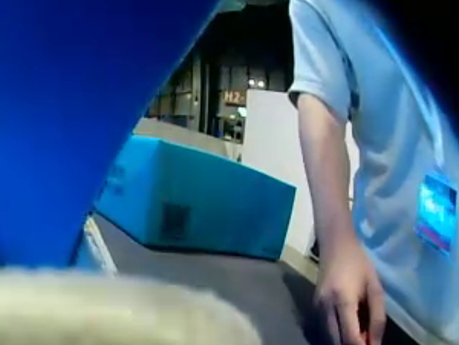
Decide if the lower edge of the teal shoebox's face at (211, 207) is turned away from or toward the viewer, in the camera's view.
Away.
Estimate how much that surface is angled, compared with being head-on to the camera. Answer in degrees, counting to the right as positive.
41
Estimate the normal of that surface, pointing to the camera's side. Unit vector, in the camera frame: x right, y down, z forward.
(0.68, 0.17, -0.71)
